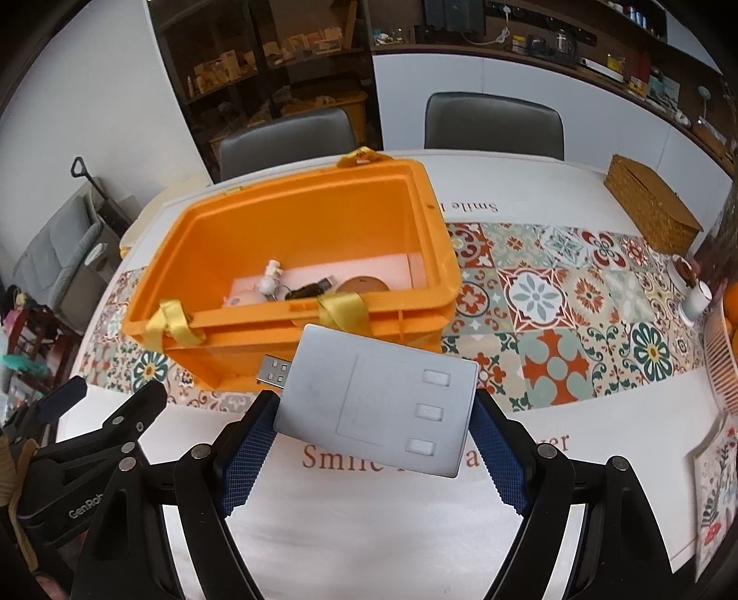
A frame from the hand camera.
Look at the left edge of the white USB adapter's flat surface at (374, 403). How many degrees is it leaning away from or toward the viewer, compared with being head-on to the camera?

away from the viewer by 3°

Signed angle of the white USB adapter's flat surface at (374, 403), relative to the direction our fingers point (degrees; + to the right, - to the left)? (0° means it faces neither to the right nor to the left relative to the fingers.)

-4

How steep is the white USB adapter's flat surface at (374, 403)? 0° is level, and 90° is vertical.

15°

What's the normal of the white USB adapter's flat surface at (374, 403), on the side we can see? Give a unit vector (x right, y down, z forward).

x=-0.07, y=-0.38, z=-0.92

